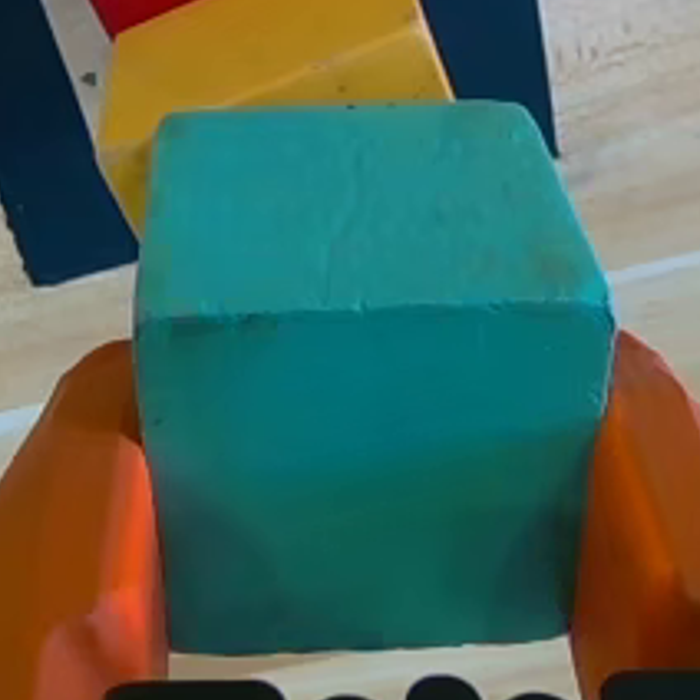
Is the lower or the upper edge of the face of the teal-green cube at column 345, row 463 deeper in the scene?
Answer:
Lower
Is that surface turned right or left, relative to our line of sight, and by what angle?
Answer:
Right by 4°
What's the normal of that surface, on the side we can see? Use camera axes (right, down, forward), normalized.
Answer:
x=0.05, y=0.57, z=-0.82
